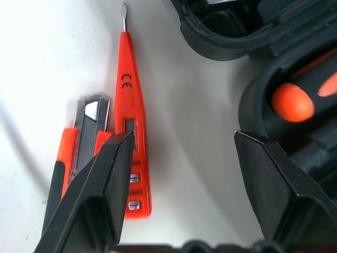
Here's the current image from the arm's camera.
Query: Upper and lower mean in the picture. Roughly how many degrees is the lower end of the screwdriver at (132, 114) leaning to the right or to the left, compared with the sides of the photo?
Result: Right by 7 degrees
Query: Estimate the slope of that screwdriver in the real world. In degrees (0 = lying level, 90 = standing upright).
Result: 4 degrees
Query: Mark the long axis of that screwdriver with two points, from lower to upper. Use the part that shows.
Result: (146, 217) and (119, 3)
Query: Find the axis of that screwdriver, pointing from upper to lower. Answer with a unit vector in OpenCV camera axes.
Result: x=0.14, y=0.99, z=-0.06
